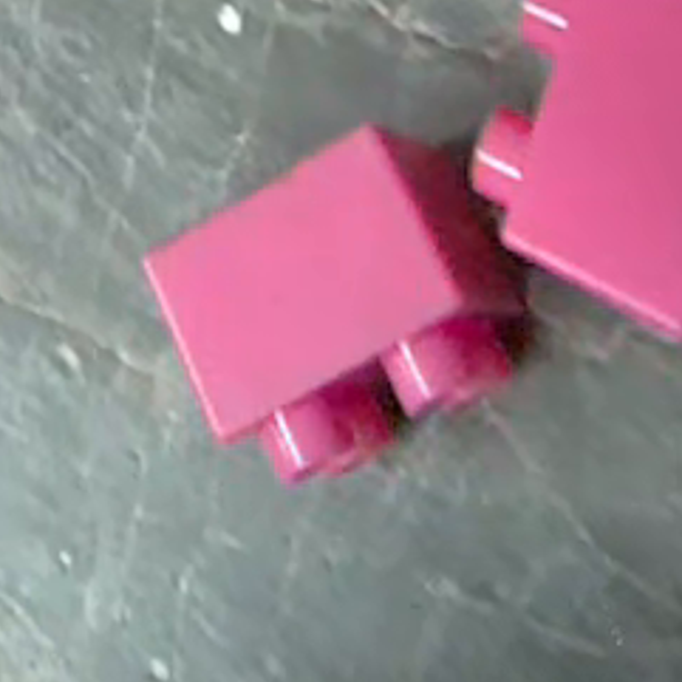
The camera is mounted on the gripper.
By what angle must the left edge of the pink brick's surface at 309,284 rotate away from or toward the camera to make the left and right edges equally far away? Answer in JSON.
{"turn": "toward", "degrees": 15}
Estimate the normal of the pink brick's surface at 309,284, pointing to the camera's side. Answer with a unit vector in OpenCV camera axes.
(-0.25, -0.01, -0.97)
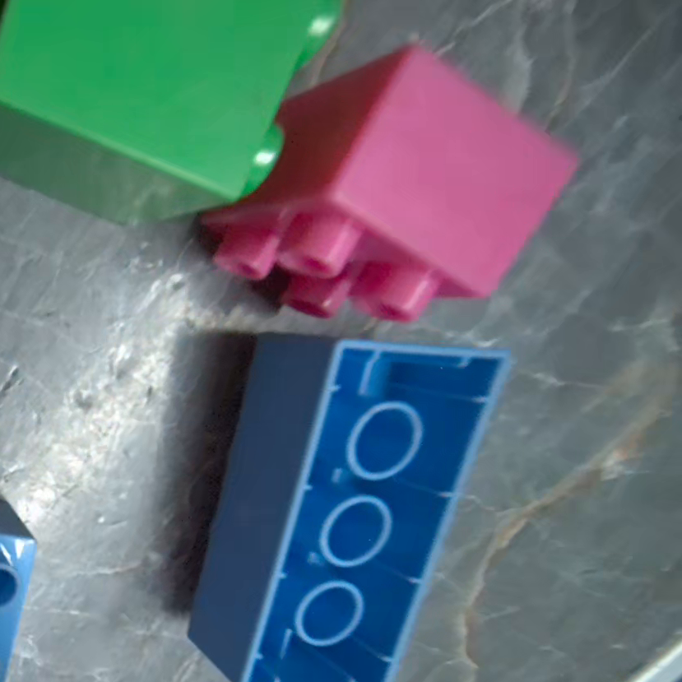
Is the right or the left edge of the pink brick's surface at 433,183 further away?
Right.
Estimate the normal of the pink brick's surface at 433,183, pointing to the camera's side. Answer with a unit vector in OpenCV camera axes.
(0.62, 0.16, -0.77)
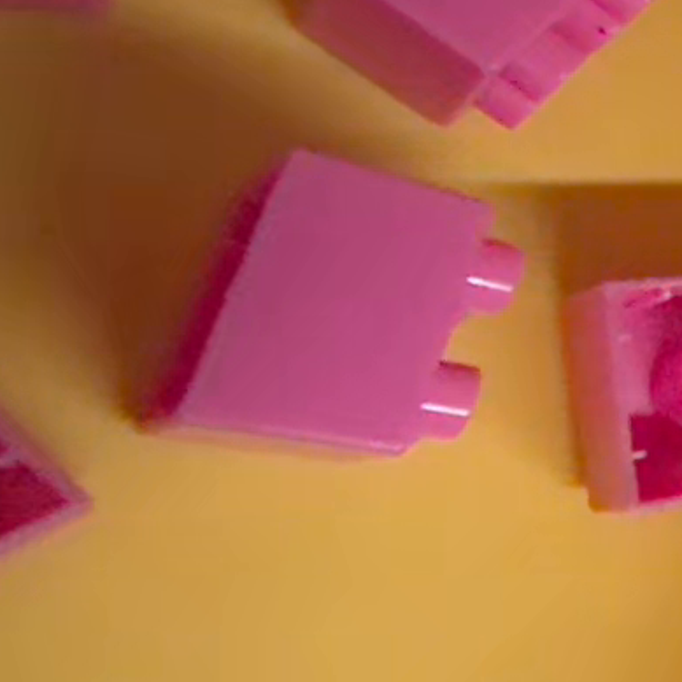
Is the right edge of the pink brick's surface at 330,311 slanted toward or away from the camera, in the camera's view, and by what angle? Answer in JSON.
{"direction": "away", "degrees": 9}
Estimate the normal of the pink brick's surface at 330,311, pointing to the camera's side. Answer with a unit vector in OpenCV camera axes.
(0.16, -0.09, -0.98)
